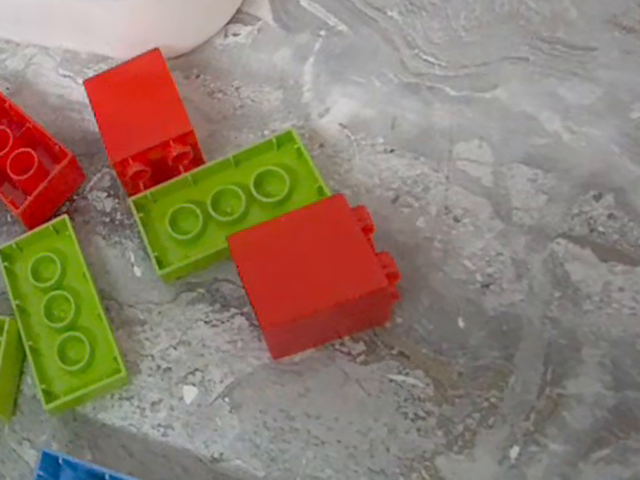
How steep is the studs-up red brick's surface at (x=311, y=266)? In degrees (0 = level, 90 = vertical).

1°

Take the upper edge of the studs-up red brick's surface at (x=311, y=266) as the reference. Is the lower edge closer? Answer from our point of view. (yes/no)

yes

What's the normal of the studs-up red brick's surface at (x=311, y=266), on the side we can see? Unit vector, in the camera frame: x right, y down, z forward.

(-0.05, -0.38, -0.92)

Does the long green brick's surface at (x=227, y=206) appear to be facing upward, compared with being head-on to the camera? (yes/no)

yes

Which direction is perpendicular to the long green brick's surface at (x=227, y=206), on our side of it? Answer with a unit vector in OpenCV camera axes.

(-0.04, -0.37, -0.93)

